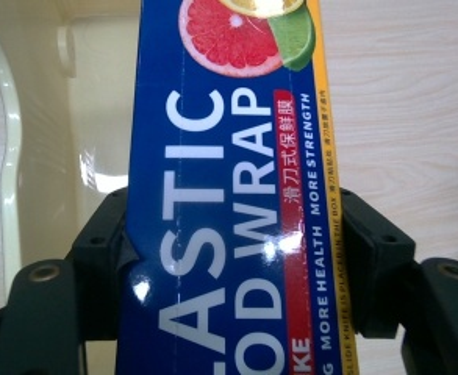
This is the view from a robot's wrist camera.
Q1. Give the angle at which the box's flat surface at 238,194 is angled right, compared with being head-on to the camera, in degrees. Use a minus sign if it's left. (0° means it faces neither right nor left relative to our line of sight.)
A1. 8

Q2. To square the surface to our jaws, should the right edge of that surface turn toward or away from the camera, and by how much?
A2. Turn it toward the camera by 1 deg

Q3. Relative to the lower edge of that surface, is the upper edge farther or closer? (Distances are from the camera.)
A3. Farther

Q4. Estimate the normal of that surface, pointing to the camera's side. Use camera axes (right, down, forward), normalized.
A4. (0.12, -0.27, -0.95)

